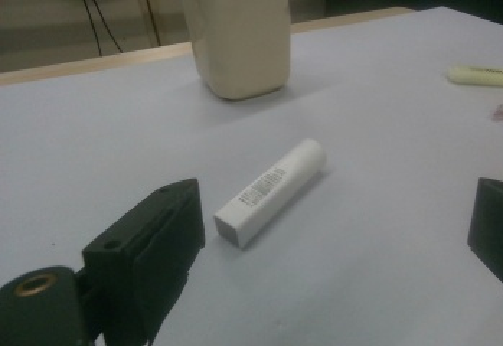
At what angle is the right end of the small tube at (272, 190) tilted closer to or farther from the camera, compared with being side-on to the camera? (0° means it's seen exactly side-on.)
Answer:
32 degrees farther.
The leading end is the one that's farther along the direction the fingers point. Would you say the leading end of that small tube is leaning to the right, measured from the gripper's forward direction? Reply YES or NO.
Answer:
YES
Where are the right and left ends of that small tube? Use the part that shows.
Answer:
(319, 145) and (222, 236)
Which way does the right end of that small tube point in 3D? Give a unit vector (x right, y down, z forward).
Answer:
(0.66, -0.56, 0.50)
